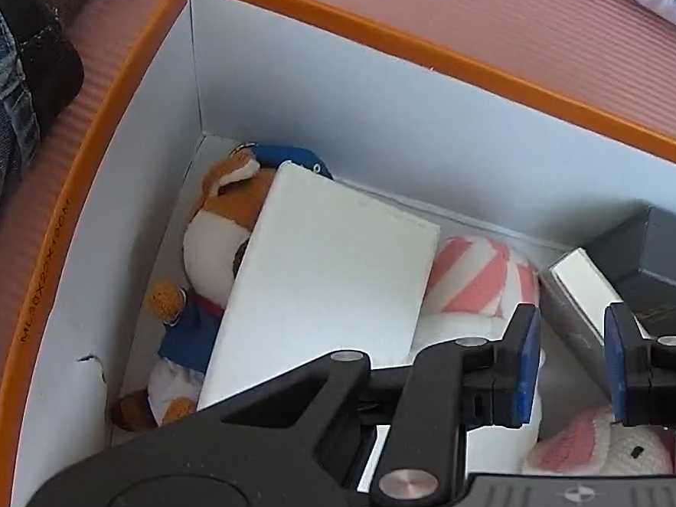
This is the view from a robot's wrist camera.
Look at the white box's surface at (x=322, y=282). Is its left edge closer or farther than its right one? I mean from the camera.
closer

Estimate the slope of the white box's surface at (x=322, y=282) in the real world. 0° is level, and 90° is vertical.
7°

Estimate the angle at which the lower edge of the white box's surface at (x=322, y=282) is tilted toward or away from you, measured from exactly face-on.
toward me by 9°

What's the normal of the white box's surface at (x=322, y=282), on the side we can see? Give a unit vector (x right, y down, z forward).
[0.17, -0.21, -0.96]

